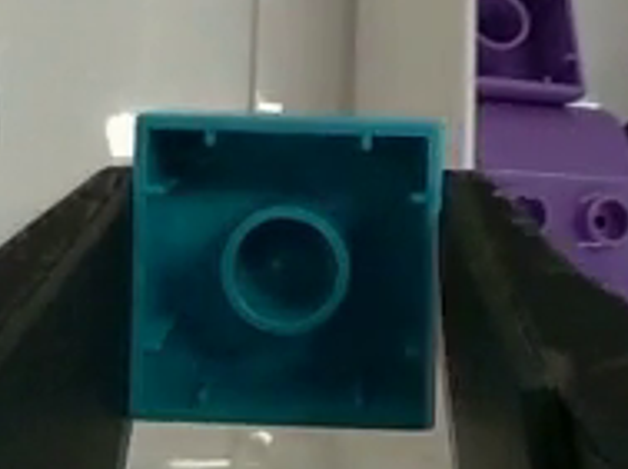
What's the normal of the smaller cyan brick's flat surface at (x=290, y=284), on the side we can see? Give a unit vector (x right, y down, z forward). [0.02, 0.05, -1.00]
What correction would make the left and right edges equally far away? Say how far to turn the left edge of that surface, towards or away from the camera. 0 degrees
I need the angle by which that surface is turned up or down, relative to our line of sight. Down by 5 degrees
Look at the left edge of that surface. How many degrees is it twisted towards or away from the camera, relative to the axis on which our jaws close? Towards by 4 degrees
